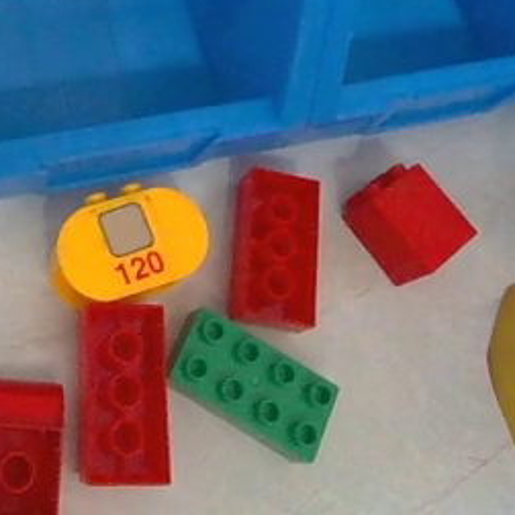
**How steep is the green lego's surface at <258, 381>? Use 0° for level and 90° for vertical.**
2 degrees

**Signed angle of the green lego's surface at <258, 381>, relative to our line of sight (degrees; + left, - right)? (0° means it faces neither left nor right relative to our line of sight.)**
-20

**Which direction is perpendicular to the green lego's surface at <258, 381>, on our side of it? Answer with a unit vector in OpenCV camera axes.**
x=0.34, y=-0.17, z=-0.93

